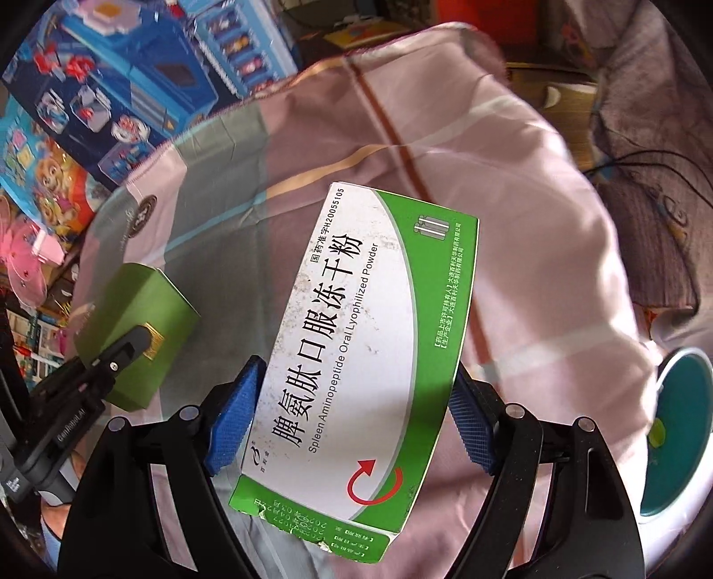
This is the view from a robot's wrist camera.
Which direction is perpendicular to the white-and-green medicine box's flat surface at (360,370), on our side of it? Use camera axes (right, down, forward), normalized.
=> [-0.09, -0.30, -0.95]
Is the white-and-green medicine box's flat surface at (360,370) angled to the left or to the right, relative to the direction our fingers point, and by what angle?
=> Left by 7 degrees.
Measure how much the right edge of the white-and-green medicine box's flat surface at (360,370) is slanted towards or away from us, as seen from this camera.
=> Towards by 5 degrees.
